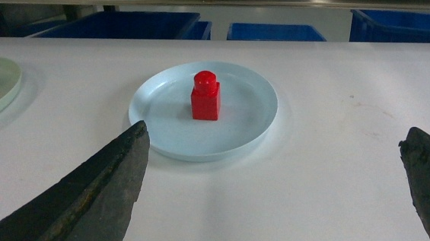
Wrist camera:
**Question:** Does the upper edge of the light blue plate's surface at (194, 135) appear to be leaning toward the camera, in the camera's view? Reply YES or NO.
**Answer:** NO

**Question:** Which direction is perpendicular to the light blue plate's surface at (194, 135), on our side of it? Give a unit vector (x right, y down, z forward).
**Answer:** (-0.04, -0.73, -0.68)

